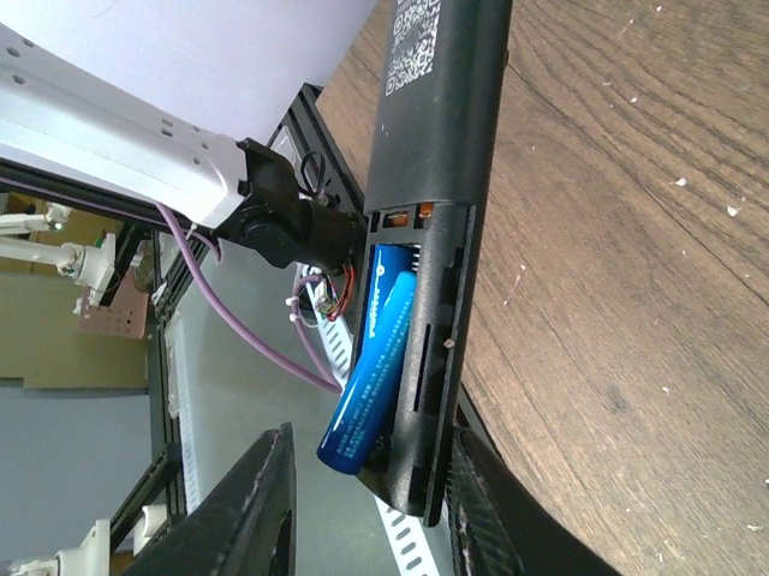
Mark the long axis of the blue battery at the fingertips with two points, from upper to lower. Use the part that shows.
(409,271) and (344,473)
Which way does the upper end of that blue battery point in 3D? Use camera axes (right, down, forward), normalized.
(0.31, -0.95, 0.02)
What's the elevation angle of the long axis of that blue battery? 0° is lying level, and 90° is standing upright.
3 deg
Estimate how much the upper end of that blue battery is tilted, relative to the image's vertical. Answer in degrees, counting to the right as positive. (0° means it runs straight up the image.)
18
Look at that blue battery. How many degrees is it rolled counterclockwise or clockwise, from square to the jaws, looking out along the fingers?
20 deg clockwise
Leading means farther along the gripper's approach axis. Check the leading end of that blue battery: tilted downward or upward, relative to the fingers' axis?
upward
